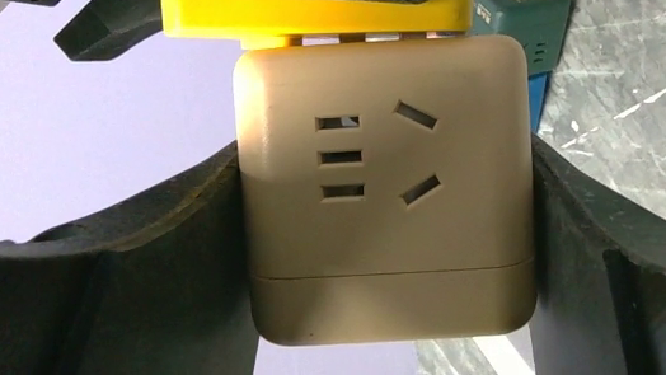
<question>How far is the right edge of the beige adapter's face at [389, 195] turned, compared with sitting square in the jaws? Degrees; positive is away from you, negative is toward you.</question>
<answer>0</answer>
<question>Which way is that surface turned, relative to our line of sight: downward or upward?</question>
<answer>Downward.</answer>
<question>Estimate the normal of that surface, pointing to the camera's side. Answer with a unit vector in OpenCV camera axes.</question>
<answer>x=-0.17, y=0.26, z=-0.95</answer>
